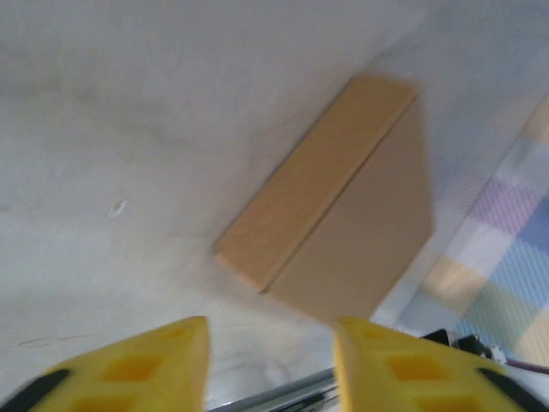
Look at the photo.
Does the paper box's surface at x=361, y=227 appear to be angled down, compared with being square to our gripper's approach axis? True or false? true
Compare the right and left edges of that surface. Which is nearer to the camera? left
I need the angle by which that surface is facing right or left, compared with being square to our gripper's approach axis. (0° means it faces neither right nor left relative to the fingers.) right by 41°
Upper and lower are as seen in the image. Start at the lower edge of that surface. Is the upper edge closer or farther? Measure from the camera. closer
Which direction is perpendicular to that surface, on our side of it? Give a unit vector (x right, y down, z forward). (0.66, 0.45, -0.60)
